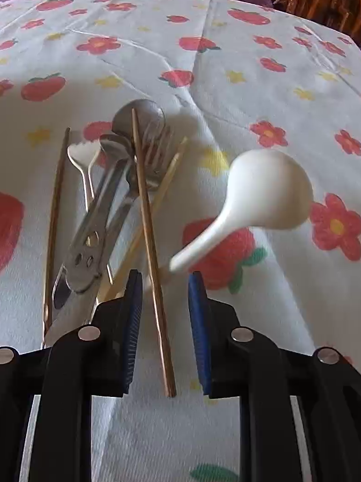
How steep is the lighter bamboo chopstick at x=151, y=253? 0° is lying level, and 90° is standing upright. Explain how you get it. Ends: upper x=133, y=108; lower x=172, y=397
Axis, lower to upper (right, down, forward): [-0.17, -0.90, 0.40]
Up: [0.09, -0.43, -0.90]
Result: 1°.
